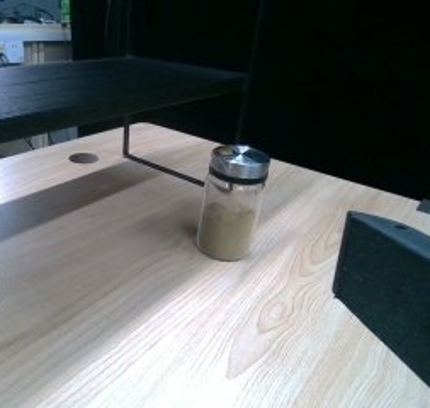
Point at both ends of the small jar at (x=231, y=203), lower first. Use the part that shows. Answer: (x=220, y=259) and (x=243, y=145)
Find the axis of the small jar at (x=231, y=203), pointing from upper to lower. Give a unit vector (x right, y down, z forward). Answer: [-0.16, 0.89, 0.42]
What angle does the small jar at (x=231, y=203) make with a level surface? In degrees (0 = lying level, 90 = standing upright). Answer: 89 deg
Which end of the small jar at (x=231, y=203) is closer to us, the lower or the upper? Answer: upper
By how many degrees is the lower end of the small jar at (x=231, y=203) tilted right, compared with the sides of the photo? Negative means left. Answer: -12
